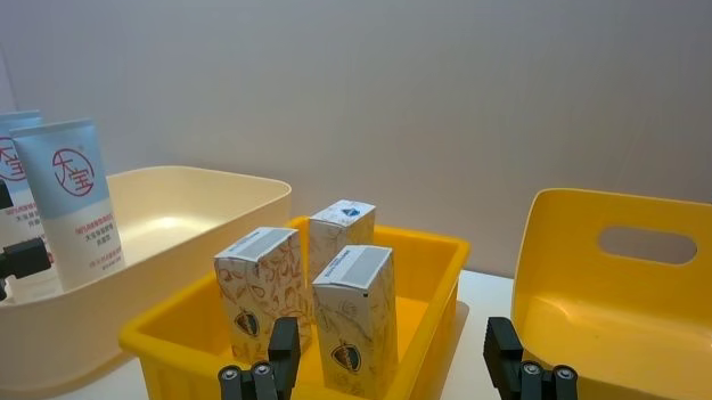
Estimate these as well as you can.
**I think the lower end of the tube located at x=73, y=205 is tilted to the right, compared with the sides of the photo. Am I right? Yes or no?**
yes

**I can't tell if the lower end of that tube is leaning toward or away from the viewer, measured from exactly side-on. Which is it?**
away from the viewer

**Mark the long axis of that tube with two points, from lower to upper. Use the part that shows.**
x=95, y=283 and x=49, y=122

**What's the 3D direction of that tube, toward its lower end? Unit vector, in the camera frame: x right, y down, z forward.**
x=0.02, y=0.95, z=0.31

